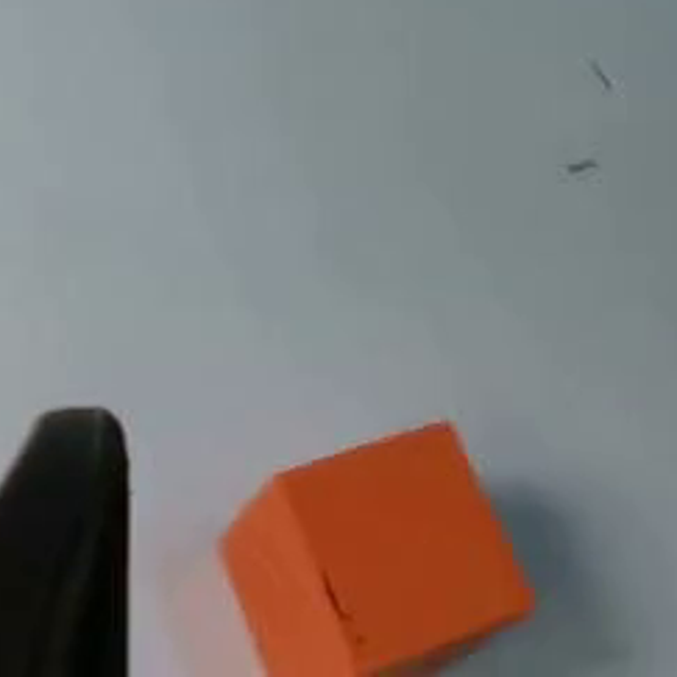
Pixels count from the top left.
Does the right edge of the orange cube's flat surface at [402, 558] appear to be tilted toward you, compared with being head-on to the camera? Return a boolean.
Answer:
False
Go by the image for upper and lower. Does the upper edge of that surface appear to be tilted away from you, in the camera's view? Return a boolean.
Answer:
True
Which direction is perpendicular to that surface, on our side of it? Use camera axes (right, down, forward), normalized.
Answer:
x=0.33, y=-0.43, z=-0.84
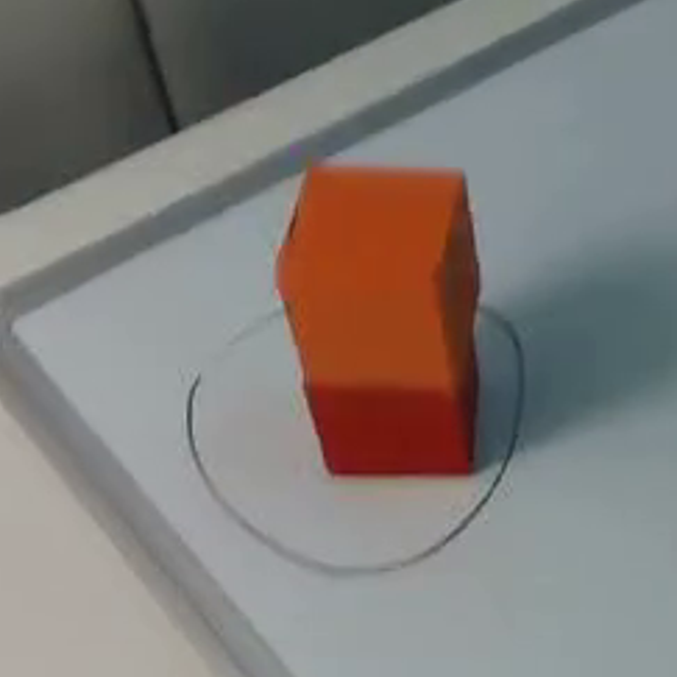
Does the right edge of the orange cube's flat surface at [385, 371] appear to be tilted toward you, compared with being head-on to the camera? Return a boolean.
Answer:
True
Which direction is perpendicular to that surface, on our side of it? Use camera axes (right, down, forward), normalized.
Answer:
x=-0.14, y=0.76, z=-0.64
